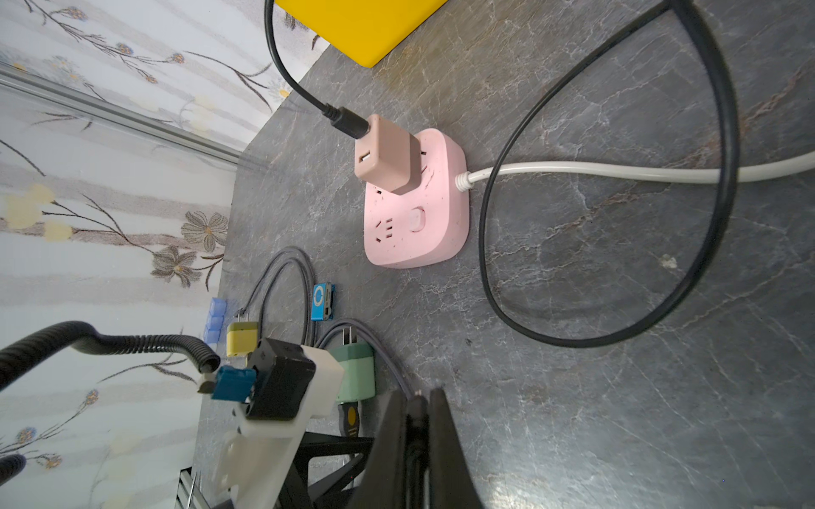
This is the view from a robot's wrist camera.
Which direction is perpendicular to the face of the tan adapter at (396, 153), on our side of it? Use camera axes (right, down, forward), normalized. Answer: [0.70, -0.14, -0.70]
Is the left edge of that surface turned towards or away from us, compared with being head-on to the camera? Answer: towards
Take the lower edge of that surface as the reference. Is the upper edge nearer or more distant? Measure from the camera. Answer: more distant
